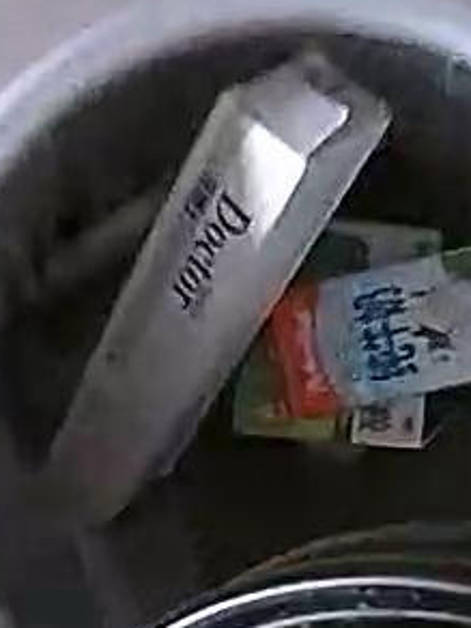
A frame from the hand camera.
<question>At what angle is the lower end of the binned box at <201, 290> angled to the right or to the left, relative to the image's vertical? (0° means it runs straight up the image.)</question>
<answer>29 degrees to the left</answer>
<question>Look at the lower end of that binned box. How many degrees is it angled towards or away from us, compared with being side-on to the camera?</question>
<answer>44 degrees away from us</answer>
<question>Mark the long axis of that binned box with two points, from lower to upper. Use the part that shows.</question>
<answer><77, 520> and <332, 64></answer>
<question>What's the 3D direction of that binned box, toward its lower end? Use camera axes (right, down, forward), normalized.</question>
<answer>[-0.38, 0.64, 0.67]</answer>
